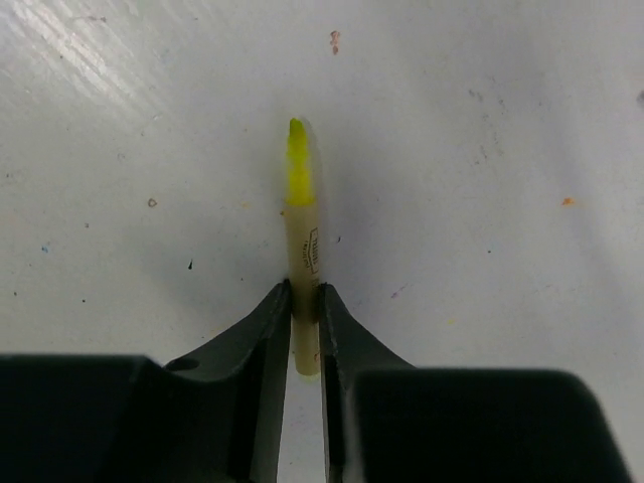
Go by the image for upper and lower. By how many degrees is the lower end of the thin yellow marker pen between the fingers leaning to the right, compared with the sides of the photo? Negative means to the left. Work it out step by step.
Ends: lower (x=307, y=376); upper (x=298, y=119)
Result: 2
